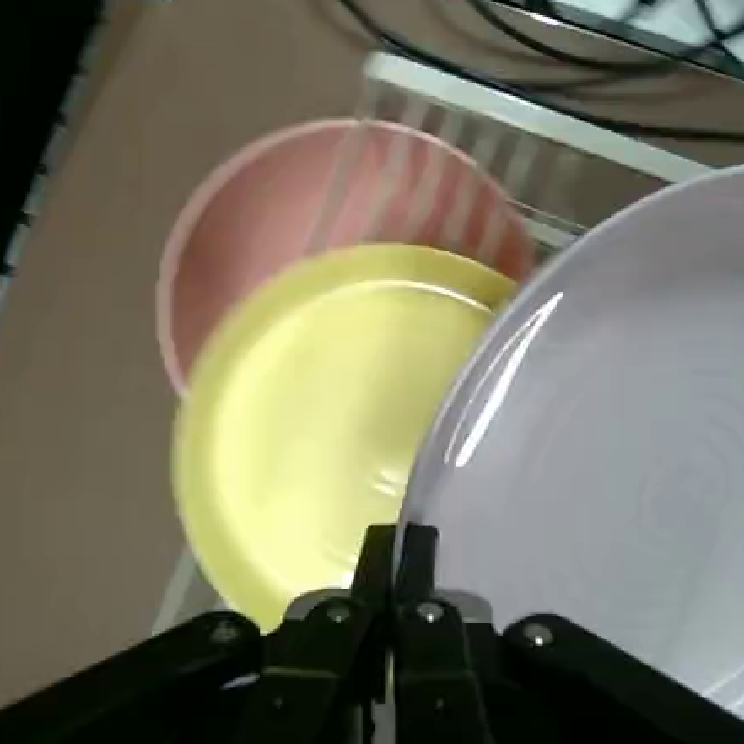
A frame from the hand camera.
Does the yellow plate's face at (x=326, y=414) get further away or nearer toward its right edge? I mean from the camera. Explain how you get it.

Normal (right, down, forward): [-0.09, 0.00, -1.00]
Result: Nearer

